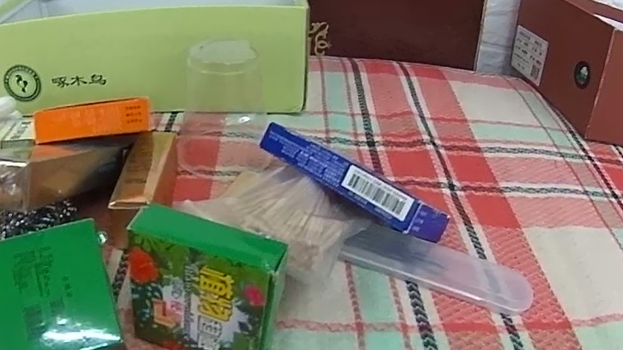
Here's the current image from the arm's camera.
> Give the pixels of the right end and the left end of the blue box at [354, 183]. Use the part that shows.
[441, 236] and [264, 132]
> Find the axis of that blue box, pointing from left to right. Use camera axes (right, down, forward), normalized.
x=0.74, y=0.43, z=-0.52
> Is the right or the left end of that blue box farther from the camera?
The left end
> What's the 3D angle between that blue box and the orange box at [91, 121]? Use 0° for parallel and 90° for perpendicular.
57 deg
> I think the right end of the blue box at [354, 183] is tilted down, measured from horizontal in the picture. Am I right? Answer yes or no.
Yes
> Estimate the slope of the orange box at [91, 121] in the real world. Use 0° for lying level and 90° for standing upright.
1 deg
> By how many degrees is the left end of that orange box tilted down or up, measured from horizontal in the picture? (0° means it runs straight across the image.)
Down by 7 deg
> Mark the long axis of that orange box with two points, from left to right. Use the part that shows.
[33, 129] and [149, 114]
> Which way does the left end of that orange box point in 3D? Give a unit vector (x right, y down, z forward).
x=-0.96, y=0.08, z=-0.26
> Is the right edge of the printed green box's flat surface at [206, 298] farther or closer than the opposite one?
Closer
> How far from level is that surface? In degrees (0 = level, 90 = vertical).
80 deg
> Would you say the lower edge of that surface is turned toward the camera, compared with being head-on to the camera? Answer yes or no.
No
